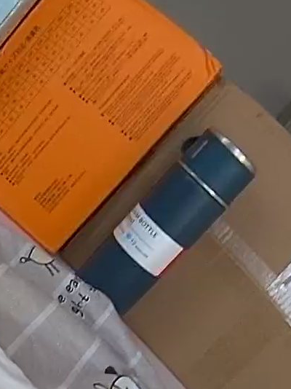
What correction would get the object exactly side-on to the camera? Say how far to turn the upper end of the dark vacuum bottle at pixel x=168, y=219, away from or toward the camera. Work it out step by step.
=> Ends: upper x=234, y=144; lower x=100, y=294
Axis, lower to upper (right, down, forward): [0.66, -0.75, -0.03]
Result: turn it 2° away from the camera
